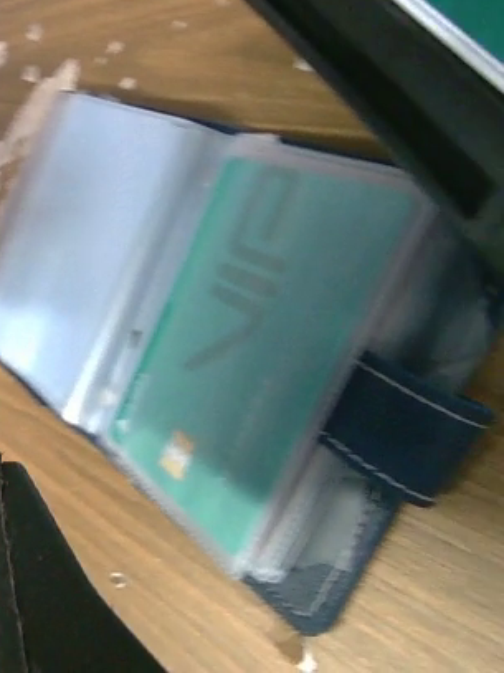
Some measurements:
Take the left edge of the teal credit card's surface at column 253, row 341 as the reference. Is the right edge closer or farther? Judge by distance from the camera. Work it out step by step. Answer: Normal (right, down, forward): [-0.62, -0.18, -0.77]
Result: closer
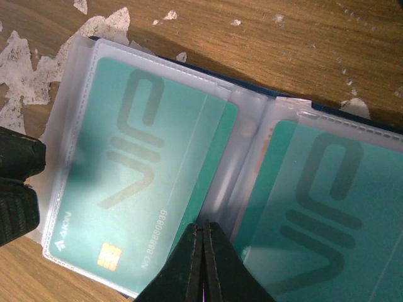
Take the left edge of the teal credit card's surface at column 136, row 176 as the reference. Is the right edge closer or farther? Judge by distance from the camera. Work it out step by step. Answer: Normal (right, down, forward): [-0.20, 0.11, -0.97]
Result: closer
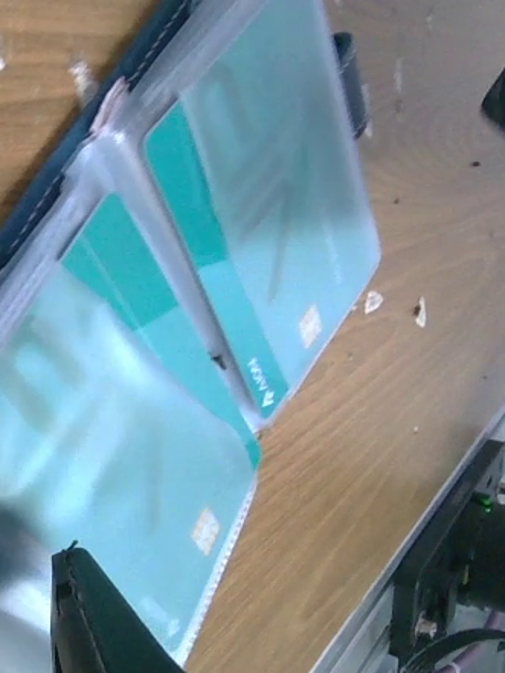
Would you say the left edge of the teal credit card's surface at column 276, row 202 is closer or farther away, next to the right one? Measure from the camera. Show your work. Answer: Normal (right, down, forward): [0.85, 0.19, -0.49]
Result: closer
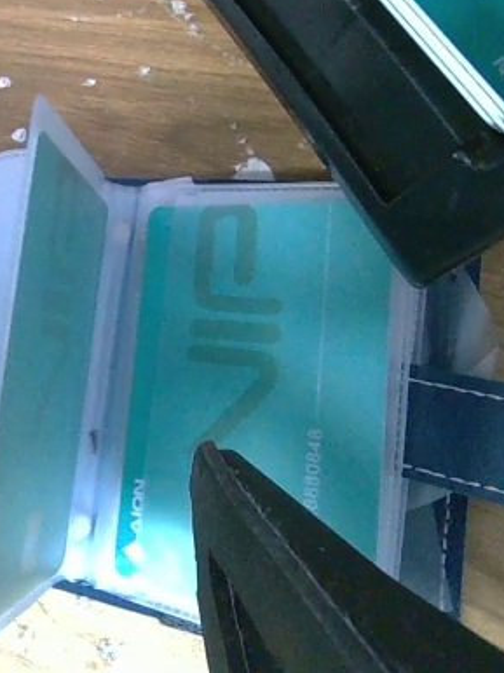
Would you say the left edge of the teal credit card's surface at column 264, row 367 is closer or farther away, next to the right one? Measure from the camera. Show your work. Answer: Normal (right, down, forward): [-0.27, -0.12, -0.96]
Result: farther away
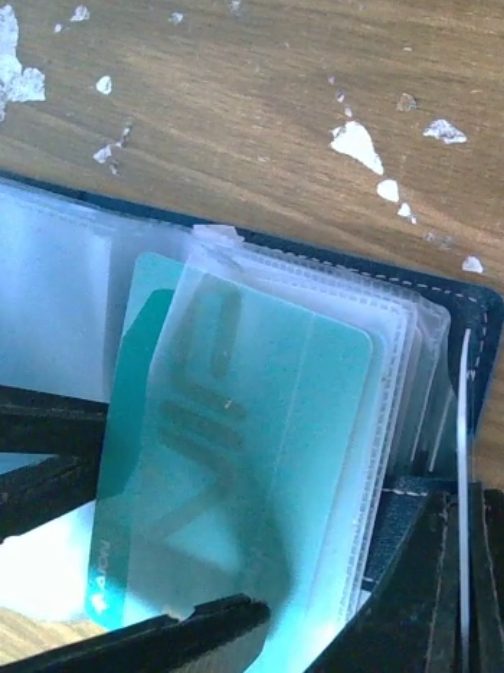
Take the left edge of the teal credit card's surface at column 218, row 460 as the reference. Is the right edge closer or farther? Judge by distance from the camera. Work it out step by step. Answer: Normal (right, down, forward): [-0.62, 0.08, -0.78]
Result: closer
